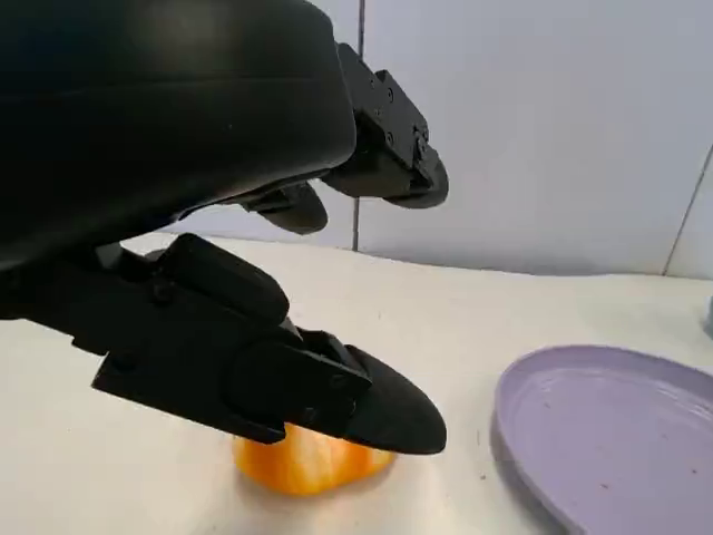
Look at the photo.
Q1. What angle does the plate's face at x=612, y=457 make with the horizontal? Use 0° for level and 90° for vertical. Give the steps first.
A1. Normal (right, down, forward): (0.04, -0.91, -0.42)
Up: (0.03, -0.92, -0.38)
Result: 2 deg

